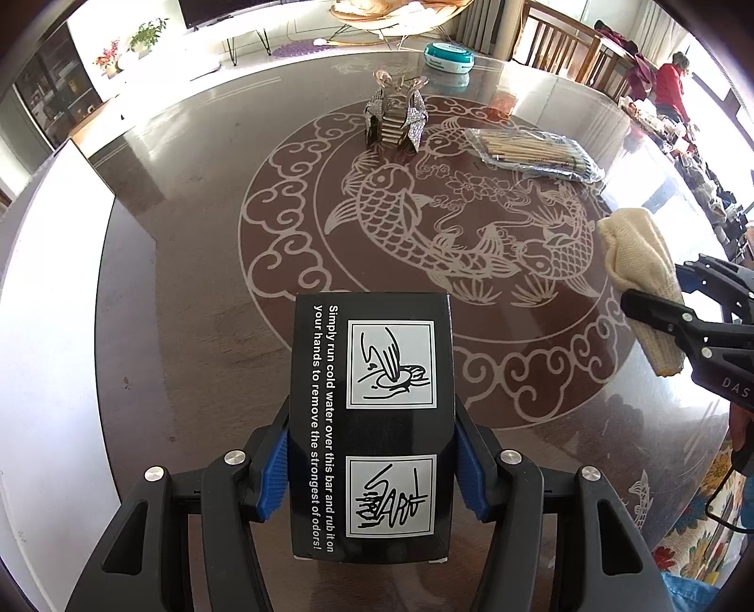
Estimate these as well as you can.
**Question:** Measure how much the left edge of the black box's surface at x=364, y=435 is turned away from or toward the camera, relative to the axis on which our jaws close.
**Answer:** away by 1 deg

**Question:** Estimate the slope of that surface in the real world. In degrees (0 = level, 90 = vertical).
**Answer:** 1 deg

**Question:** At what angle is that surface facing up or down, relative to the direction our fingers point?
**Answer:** up by 33 deg

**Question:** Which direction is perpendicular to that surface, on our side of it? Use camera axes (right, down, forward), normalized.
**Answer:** (0.03, -0.36, -0.93)

